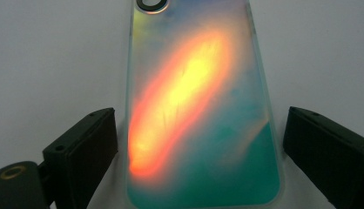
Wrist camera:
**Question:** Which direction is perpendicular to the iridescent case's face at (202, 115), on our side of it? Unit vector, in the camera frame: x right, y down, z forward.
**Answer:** x=0.02, y=-0.26, z=-0.97

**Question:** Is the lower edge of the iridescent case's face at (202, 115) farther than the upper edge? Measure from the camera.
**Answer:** No.

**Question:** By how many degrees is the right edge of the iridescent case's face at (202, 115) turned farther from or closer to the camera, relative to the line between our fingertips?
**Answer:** 1 degree farther.

